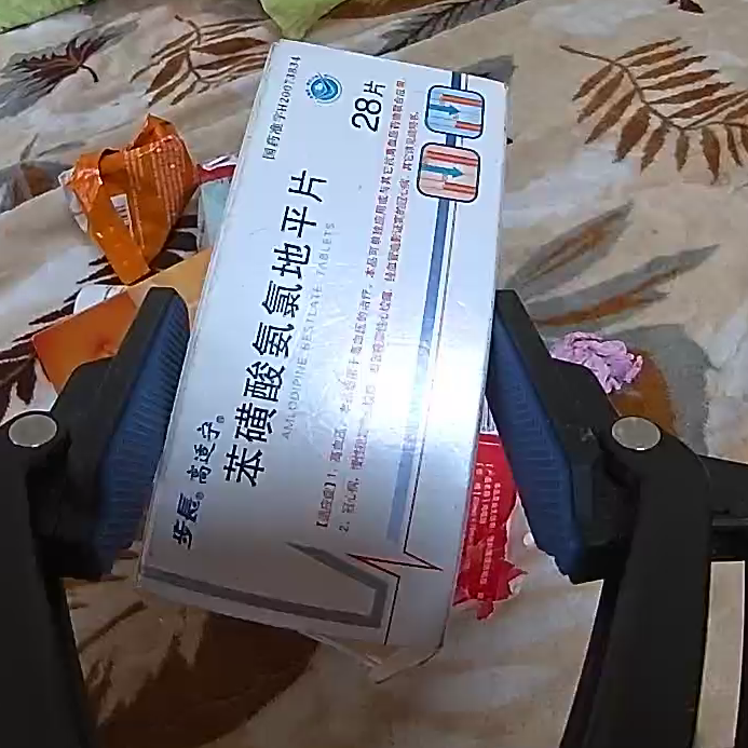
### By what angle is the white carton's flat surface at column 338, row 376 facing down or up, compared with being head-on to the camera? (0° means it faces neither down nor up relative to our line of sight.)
Up by 10 degrees.

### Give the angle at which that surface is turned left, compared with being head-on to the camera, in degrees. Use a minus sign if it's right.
-4

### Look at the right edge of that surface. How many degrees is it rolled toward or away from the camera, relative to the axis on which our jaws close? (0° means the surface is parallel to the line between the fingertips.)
Away by 3 degrees.

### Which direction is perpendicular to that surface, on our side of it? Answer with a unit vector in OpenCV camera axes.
(0.12, -0.17, -0.98)

